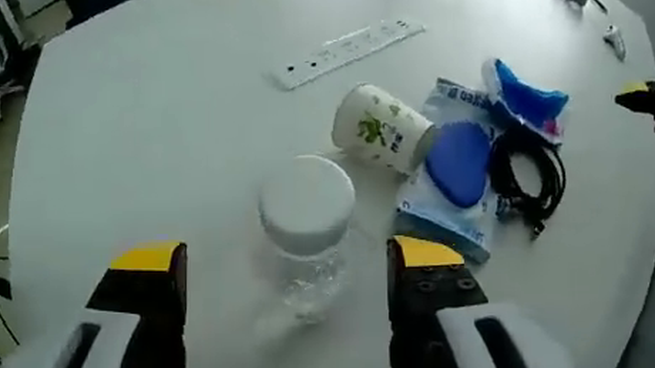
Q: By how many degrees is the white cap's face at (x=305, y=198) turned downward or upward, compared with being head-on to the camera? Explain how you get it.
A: Normal (right, down, forward): (0.05, -0.44, -0.90)
Result: 23° up.
